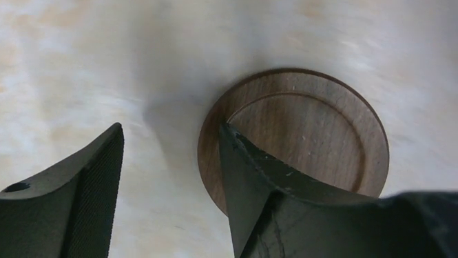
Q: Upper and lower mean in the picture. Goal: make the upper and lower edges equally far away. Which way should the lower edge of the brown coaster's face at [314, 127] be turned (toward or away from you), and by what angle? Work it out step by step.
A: Normal (right, down, forward): [-0.01, 0.25, -0.97]
Result: turn it 14 degrees toward me
